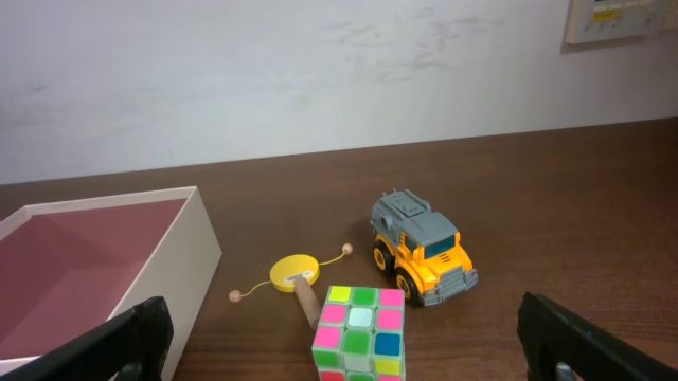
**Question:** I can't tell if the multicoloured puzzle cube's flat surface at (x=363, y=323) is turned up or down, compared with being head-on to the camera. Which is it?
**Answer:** Up

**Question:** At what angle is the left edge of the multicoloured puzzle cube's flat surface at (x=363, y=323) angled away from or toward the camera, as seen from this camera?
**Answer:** 4° away

